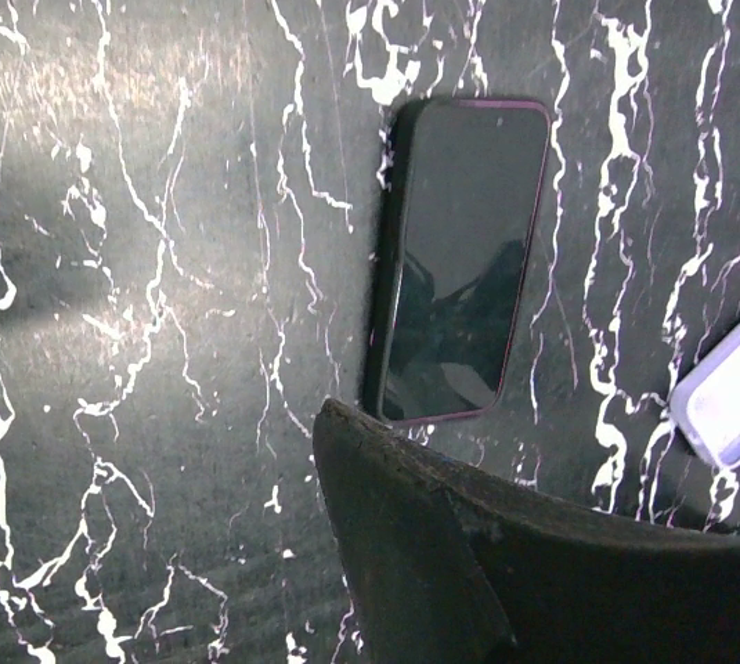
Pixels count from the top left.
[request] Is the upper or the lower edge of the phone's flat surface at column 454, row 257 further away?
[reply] the lower edge
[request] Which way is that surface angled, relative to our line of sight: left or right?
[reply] right
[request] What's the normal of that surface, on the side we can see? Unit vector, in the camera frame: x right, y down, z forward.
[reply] (0.56, 0.29, -0.78)
